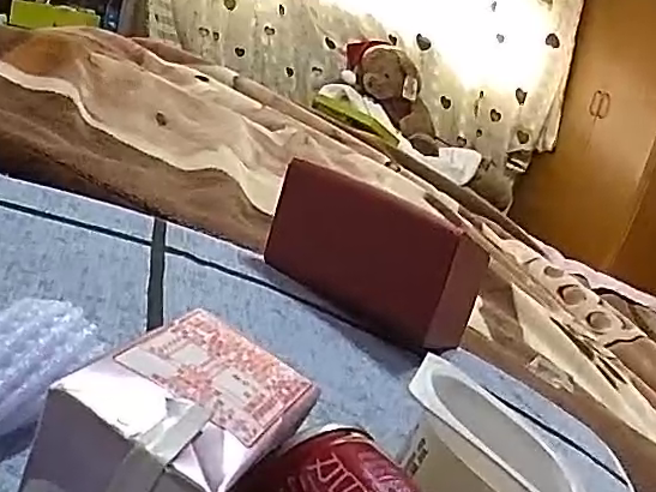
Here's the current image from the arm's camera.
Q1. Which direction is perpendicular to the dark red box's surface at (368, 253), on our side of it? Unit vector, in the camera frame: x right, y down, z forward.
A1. (-0.37, -0.03, -0.93)

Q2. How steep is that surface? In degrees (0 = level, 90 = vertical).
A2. 85°

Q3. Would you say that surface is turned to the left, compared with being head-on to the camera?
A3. yes

